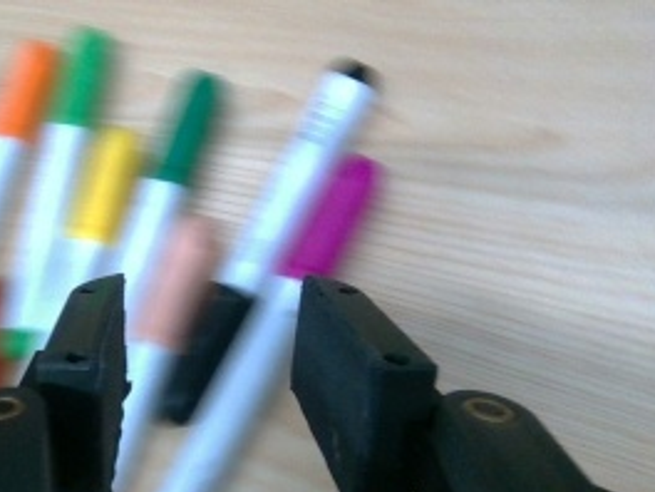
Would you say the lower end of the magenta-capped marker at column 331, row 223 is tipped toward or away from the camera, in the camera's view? toward the camera
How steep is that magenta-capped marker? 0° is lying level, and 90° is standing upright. 1 deg
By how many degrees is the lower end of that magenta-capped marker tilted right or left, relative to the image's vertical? left by 28 deg
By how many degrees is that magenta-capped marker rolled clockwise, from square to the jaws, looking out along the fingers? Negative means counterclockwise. 32
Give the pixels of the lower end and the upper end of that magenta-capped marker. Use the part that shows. column 298, row 285 and column 366, row 158
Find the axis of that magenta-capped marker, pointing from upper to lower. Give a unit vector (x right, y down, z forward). [-0.43, 0.84, -0.33]
